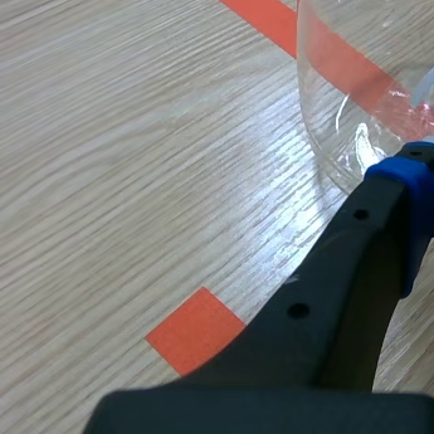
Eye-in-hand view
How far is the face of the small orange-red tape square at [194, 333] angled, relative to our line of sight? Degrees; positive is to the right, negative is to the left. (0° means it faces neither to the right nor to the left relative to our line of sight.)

-19

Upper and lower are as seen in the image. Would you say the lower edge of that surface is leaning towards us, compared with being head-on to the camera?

yes

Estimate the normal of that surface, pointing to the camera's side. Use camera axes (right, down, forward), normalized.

(-0.26, -0.49, -0.83)

